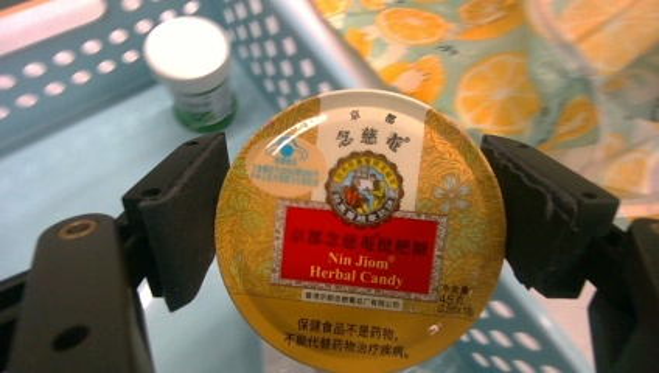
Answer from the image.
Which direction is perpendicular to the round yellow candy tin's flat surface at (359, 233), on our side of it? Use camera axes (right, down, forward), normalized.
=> [-0.04, 0.07, -1.00]
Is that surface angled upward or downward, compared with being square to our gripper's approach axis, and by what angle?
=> upward by 13 deg
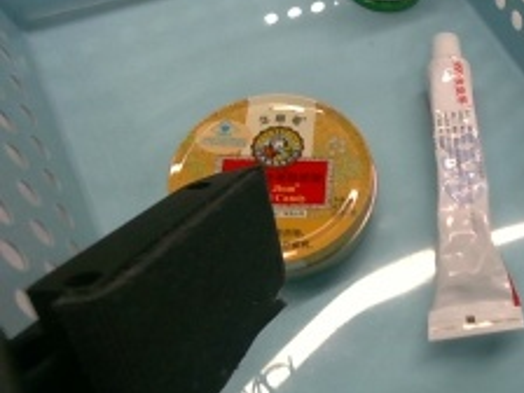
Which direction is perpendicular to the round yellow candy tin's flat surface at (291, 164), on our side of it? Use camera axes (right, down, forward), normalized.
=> [-0.24, -0.46, -0.85]
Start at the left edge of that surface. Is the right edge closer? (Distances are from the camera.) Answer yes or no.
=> yes
